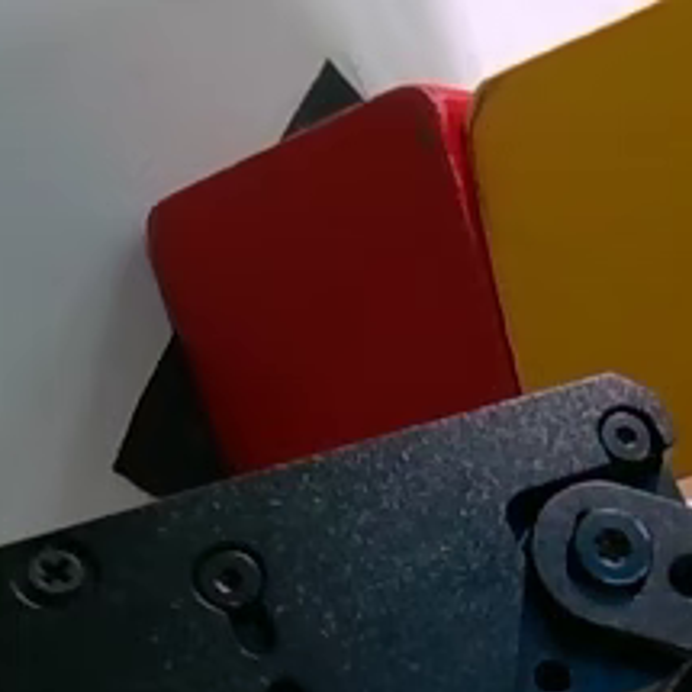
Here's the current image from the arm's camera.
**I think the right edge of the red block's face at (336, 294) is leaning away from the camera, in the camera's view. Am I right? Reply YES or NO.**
NO

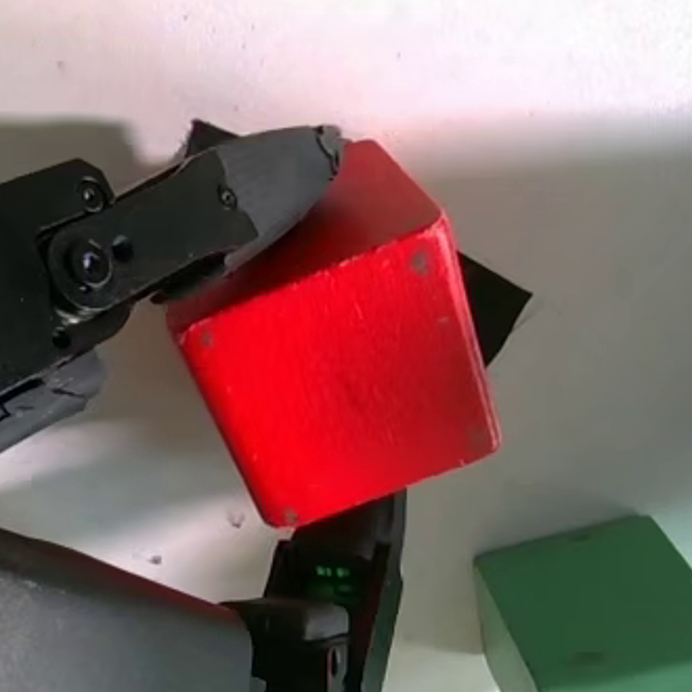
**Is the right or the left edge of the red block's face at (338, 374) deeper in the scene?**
the right edge

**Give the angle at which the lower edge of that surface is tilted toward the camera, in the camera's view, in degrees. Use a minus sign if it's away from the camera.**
-30

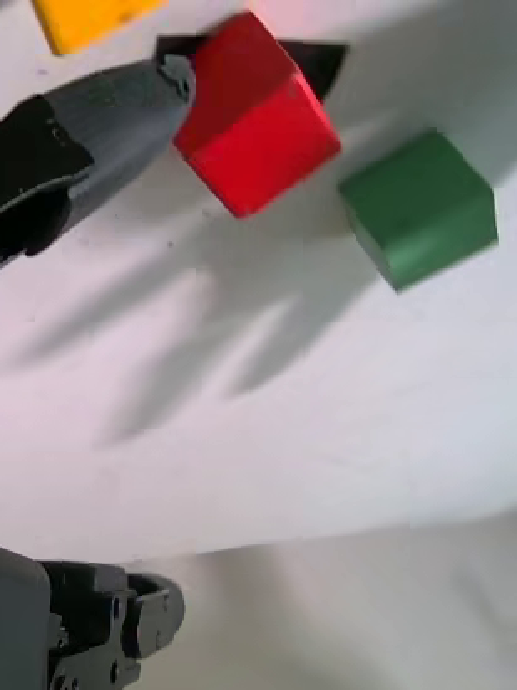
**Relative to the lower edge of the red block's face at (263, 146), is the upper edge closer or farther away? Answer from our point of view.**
closer

